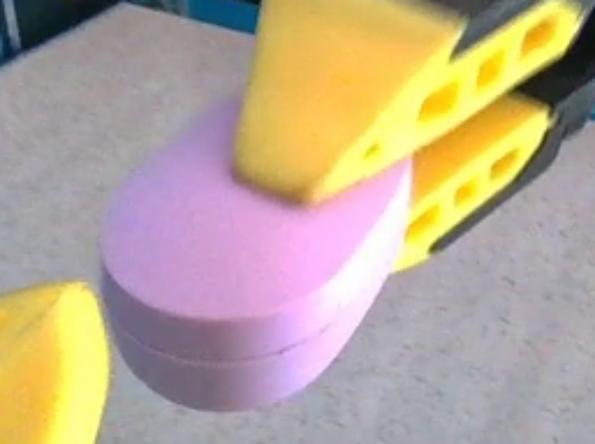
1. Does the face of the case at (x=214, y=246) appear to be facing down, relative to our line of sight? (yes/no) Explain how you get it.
Normal (right, down, forward): [0.01, -0.68, -0.73]
Result: No.
